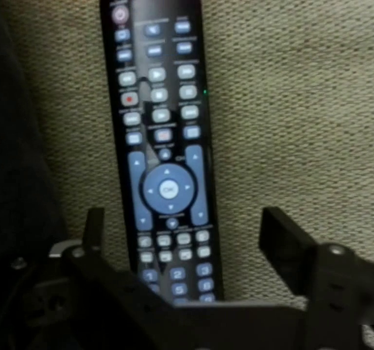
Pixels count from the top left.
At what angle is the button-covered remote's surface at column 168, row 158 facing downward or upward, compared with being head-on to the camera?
Down by 3°.
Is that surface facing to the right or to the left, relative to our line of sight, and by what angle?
Right by 7°.
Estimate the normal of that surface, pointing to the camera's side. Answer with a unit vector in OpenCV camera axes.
x=0.17, y=0.10, z=-0.98
